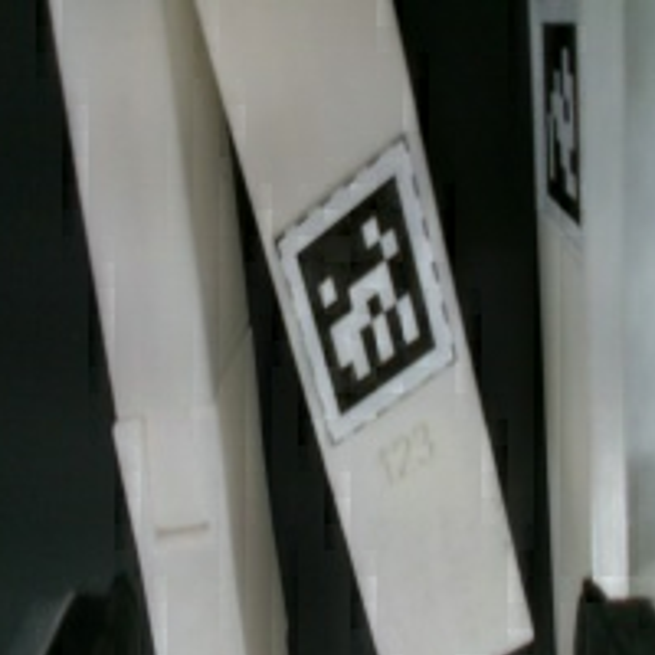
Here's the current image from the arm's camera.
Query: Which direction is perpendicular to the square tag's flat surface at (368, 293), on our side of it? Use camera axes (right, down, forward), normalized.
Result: (-0.10, 0.29, -0.95)
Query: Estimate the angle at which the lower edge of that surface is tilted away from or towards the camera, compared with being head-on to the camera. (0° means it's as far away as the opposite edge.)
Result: away from the camera by 15 deg
